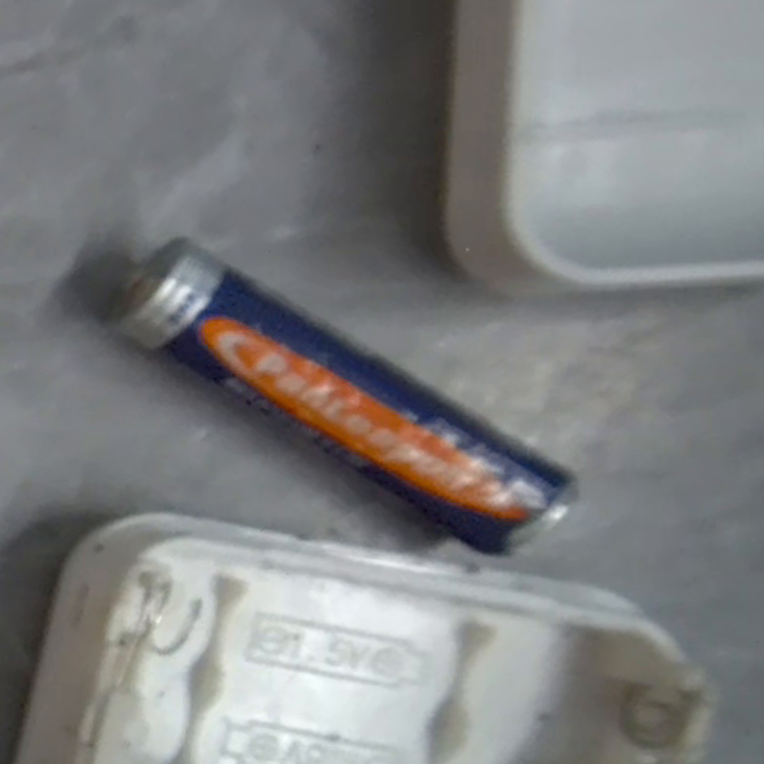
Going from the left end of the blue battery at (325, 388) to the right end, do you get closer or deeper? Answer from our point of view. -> Deeper
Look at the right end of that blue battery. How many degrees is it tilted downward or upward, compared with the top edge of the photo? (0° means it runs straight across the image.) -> 31° down
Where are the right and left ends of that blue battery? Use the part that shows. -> (550, 526) and (135, 272)
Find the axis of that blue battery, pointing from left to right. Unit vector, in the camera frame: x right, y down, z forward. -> (0.70, 0.57, 0.43)
